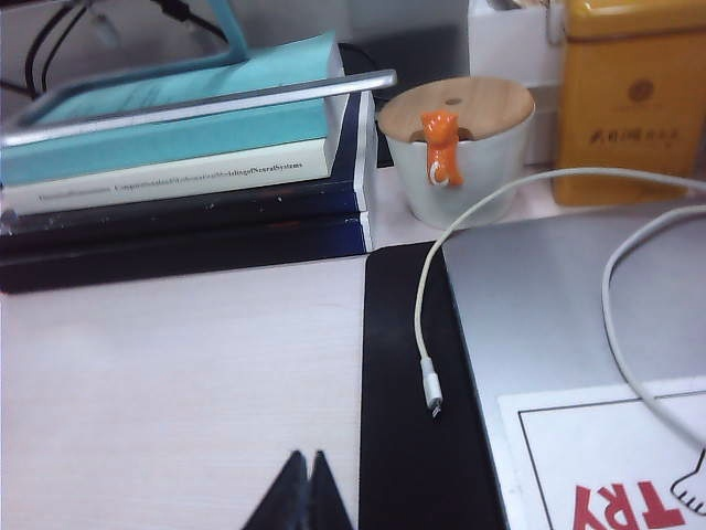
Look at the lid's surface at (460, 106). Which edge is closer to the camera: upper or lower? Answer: lower
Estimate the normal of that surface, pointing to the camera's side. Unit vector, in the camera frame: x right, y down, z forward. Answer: (-0.17, -0.76, -0.63)
